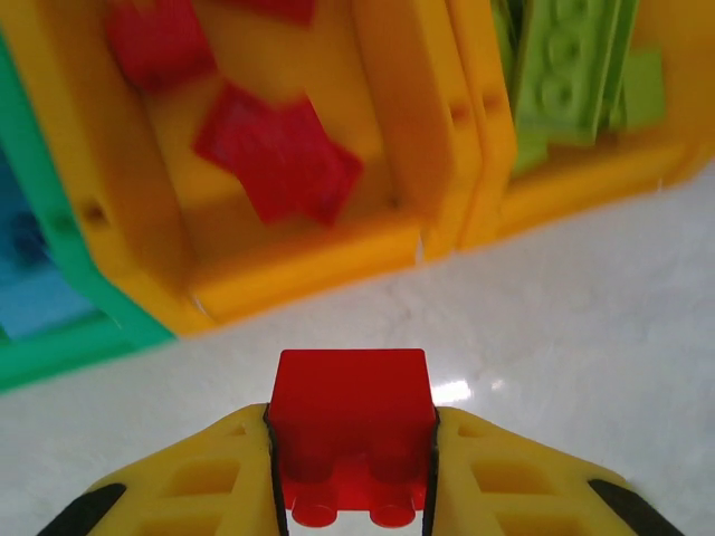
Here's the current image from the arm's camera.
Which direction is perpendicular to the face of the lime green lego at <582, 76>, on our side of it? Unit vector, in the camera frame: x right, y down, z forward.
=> (-0.01, 0.15, -0.99)
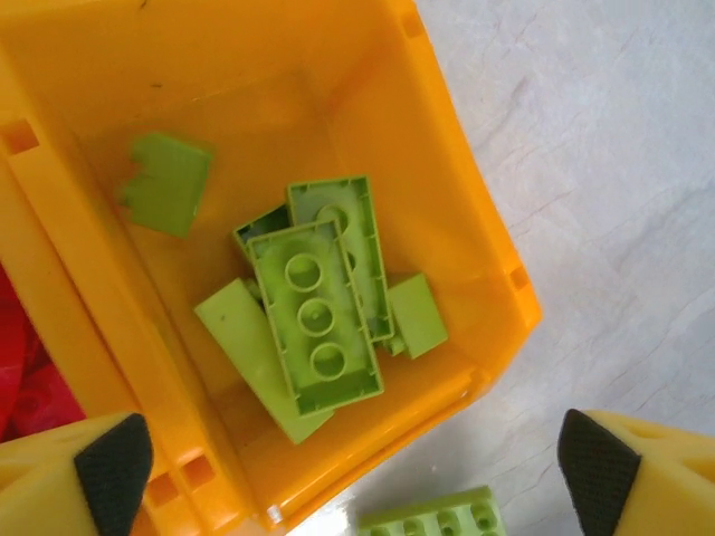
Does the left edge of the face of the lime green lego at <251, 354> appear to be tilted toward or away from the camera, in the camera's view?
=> Toward
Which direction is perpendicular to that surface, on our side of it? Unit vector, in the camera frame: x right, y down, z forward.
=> (0.40, -0.04, -0.92)
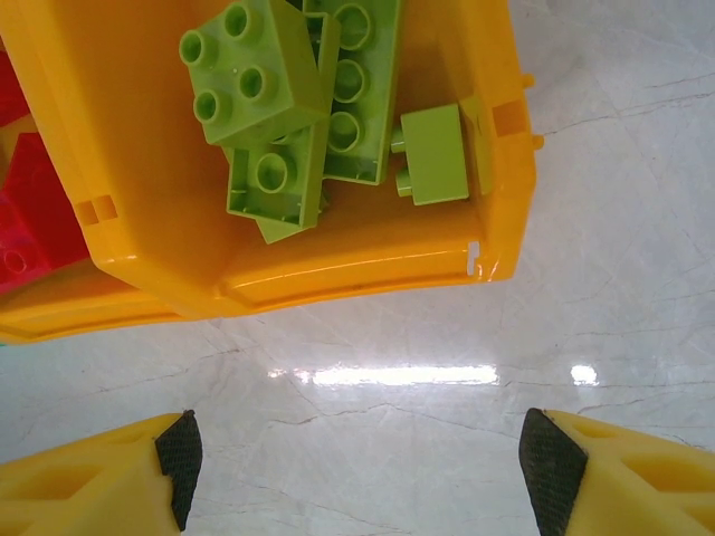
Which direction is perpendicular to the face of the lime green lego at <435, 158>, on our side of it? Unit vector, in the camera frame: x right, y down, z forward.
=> (-0.18, 0.31, -0.93)
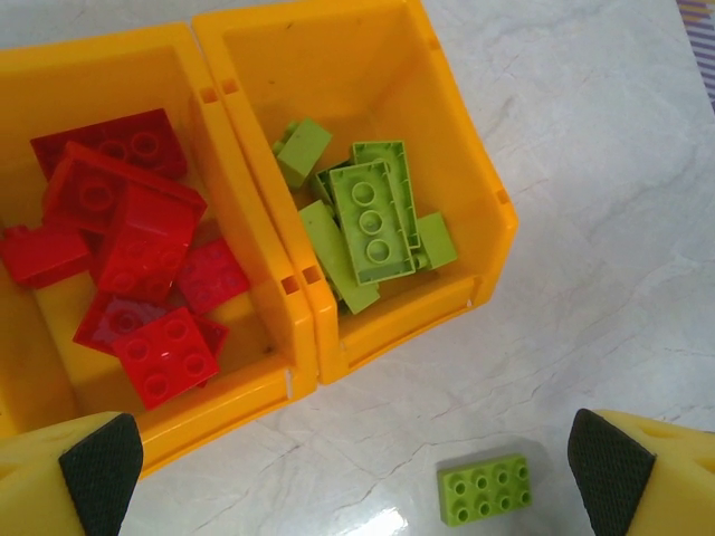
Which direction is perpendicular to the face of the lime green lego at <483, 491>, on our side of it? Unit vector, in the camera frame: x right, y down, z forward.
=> (0.31, -0.20, -0.93)
